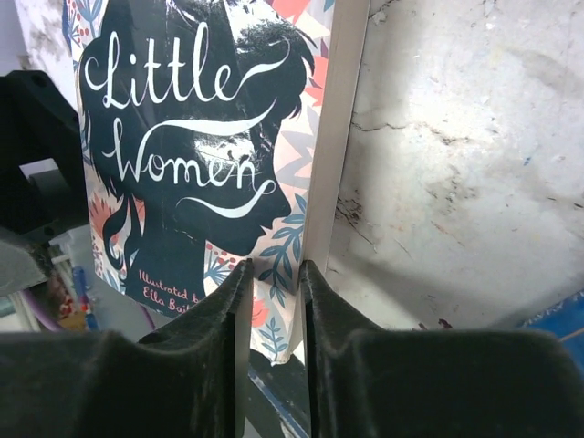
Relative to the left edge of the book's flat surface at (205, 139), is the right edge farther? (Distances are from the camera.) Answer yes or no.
No
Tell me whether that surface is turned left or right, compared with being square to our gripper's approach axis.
Left
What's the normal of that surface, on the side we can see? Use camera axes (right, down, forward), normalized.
x=-0.50, y=0.25, z=-0.83
